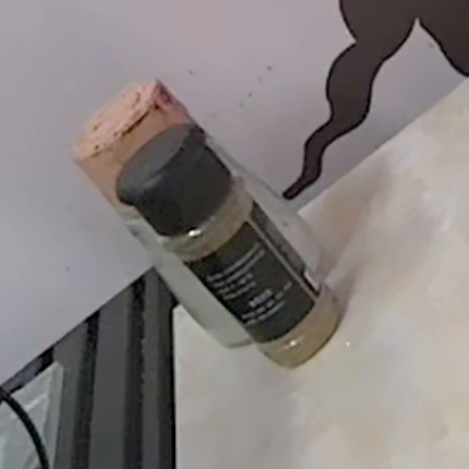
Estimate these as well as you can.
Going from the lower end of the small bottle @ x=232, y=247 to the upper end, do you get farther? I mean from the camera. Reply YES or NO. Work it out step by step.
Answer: Ends: upper x=143, y=143; lower x=319, y=348
Axis, lower to upper (right, down, forward): [-0.61, -0.70, -0.37]
Result: NO
